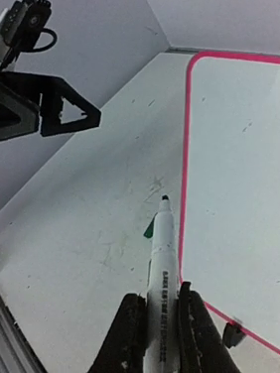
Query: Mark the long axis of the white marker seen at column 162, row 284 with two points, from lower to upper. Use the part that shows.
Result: column 160, row 372 and column 165, row 195
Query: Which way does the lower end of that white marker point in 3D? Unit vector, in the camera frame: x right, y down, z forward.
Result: x=-0.08, y=0.54, z=-0.84
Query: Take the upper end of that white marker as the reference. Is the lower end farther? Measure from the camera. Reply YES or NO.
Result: NO
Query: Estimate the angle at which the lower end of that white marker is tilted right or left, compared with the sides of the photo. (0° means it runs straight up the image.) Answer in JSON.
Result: {"direction": "left", "degrees": 2}
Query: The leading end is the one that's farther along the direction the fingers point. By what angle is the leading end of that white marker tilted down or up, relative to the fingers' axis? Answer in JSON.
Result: {"direction": "down", "degrees": 2}
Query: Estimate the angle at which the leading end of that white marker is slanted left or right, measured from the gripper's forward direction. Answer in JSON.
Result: {"direction": "right", "degrees": 2}
